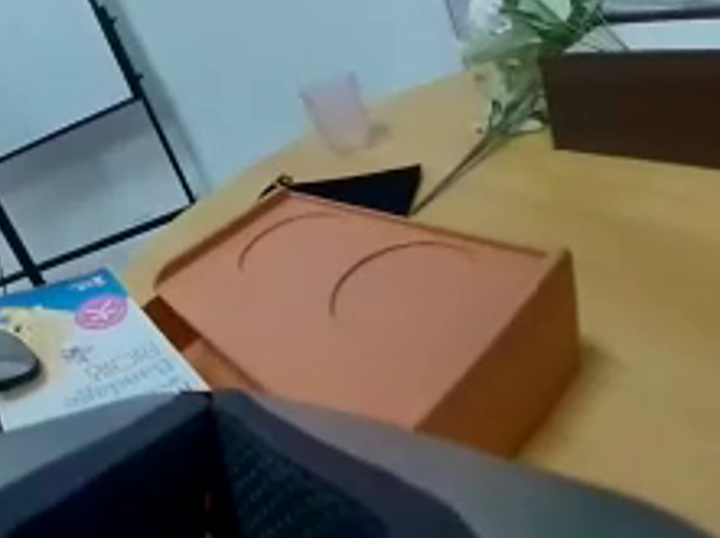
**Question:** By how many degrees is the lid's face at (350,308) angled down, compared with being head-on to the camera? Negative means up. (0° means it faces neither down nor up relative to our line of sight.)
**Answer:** -50

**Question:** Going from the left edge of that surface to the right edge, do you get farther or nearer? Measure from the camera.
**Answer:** Nearer.

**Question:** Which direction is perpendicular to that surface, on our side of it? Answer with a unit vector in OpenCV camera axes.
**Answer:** x=-0.29, y=-0.78, z=-0.56

